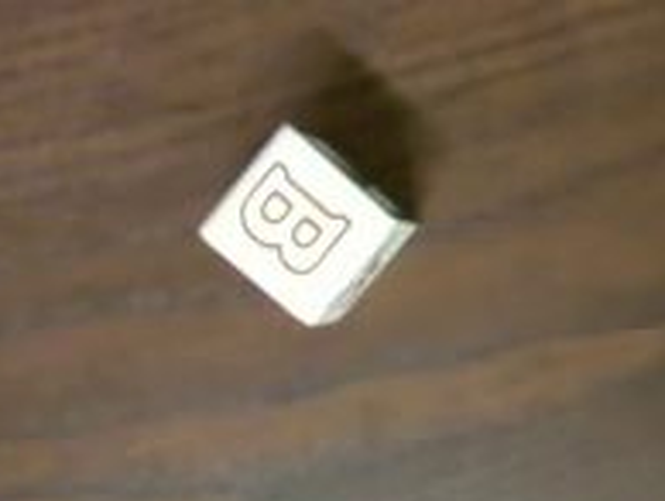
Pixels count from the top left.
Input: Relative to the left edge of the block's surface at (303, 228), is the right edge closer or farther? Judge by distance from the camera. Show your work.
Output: Normal (right, down, forward): [-0.23, 0.00, -0.97]
Result: Closer
